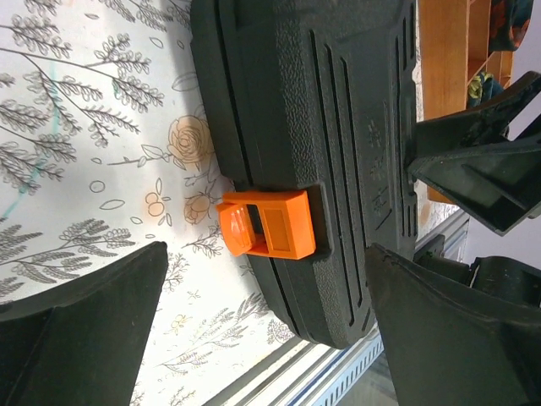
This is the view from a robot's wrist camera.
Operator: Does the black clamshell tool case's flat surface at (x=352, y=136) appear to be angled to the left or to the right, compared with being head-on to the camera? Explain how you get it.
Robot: Normal (right, down, forward): [0.73, 0.17, -0.66]
Result: Right.
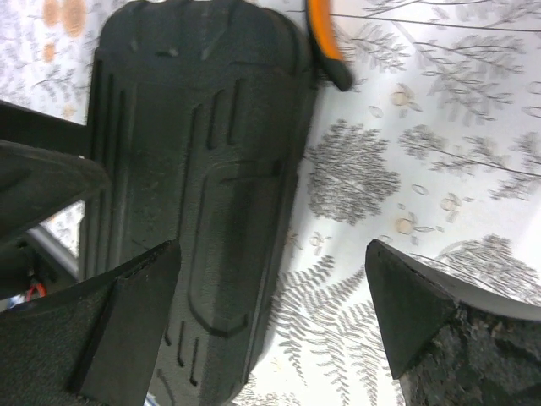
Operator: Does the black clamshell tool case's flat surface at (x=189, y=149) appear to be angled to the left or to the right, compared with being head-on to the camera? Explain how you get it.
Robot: Normal (right, down, forward): [-0.52, 0.11, -0.85]
Result: Left.
